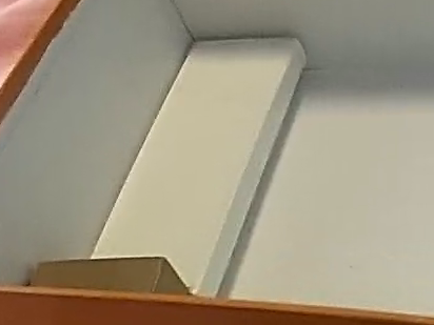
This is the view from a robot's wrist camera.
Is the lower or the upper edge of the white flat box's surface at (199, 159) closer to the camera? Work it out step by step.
Normal (right, down, forward): x=-0.34, y=-0.63, z=-0.70
Result: the lower edge
